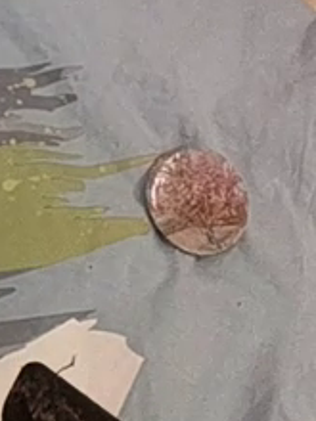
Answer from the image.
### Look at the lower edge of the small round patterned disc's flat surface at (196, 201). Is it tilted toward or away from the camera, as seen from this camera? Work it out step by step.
Normal (right, down, forward): x=0.33, y=-0.39, z=-0.86
Result: toward the camera

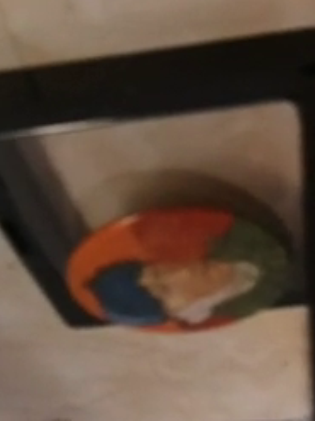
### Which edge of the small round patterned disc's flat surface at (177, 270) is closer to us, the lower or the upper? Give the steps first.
Normal (right, down, forward): x=-0.02, y=0.74, z=-0.67
Result: the upper edge

